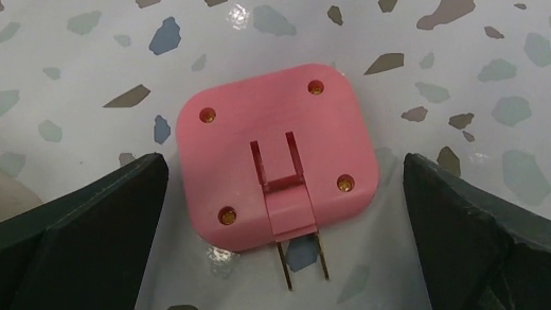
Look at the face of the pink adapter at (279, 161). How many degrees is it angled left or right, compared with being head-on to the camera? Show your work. Normal (right, down, forward): x=-0.09, y=-0.26, z=-0.96
Result: left by 5°
